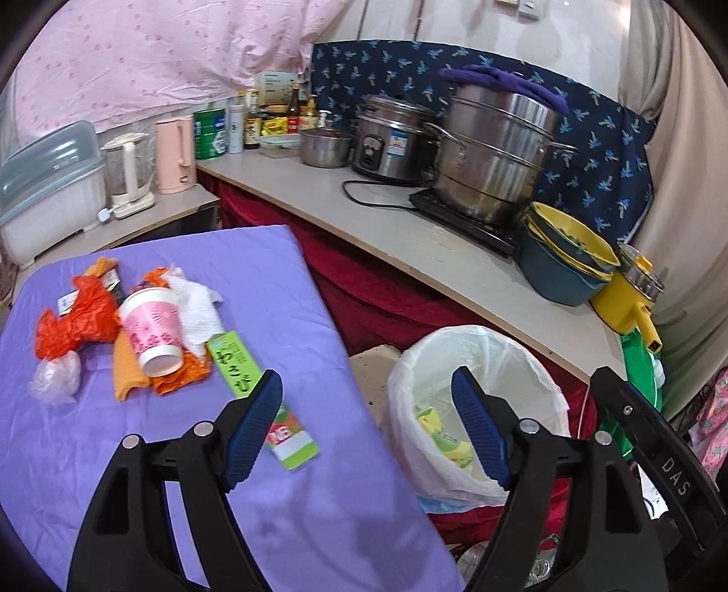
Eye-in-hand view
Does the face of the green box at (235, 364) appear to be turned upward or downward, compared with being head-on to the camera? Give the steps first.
Normal (right, down, forward): x=0.20, y=-0.73, z=-0.65
Result: Upward
